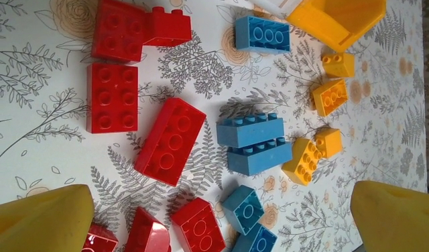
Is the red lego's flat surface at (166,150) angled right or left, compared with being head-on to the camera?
Right
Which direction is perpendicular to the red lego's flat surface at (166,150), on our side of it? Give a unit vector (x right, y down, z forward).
[0.56, 0.03, -0.83]
